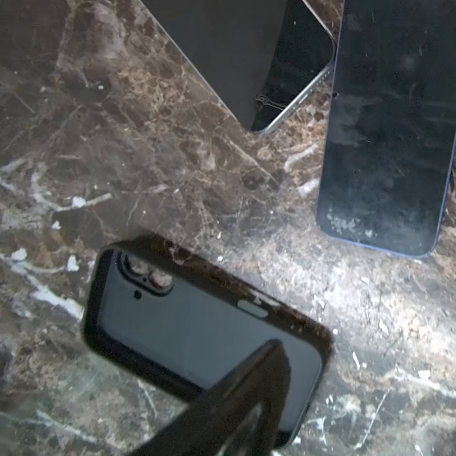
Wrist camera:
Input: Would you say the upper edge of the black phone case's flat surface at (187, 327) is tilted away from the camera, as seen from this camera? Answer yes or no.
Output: no
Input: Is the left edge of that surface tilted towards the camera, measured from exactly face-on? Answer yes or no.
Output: no
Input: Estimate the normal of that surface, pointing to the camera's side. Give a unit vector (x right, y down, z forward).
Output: [-0.63, 0.22, -0.74]
